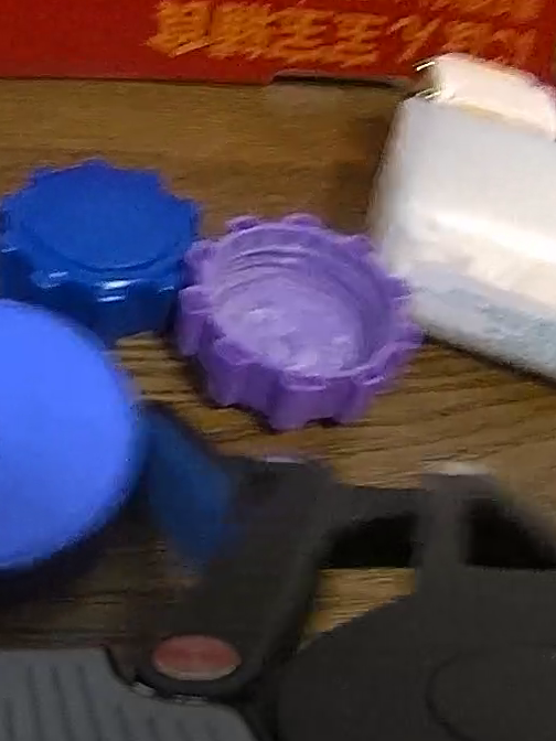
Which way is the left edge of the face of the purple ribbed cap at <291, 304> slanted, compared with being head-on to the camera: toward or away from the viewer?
toward
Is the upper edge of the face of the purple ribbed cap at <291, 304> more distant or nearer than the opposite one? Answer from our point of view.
more distant
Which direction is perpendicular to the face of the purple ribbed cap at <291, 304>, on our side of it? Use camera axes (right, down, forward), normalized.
x=0.25, y=-0.55, z=-0.79
